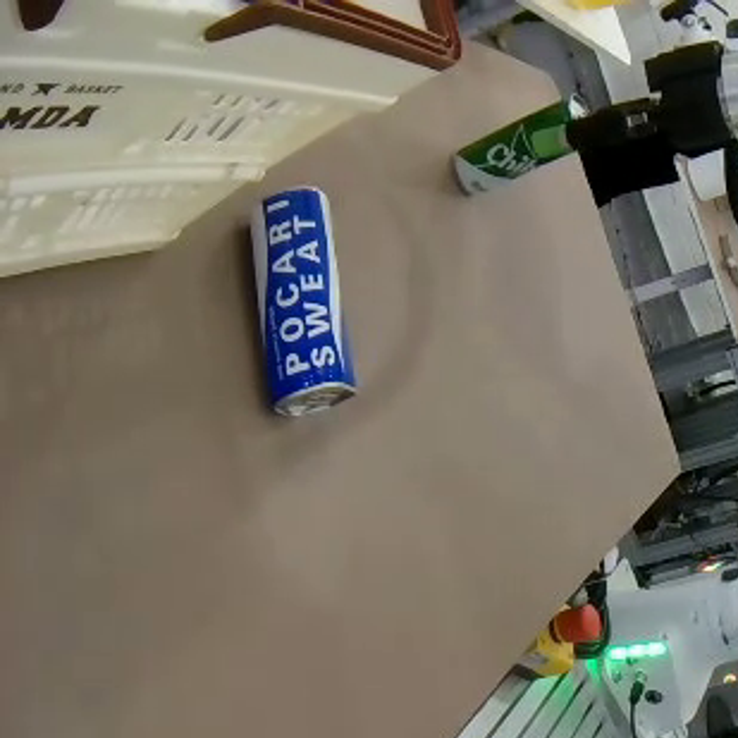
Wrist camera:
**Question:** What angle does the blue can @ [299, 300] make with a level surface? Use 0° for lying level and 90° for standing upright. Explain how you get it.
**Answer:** Ends: upper [289, 189]; lower [314, 411]
Axis, lower to upper (right, down, forward): (-0.17, -0.94, 0.29)
Up: (0.76, -0.33, -0.56)
Result: 1°

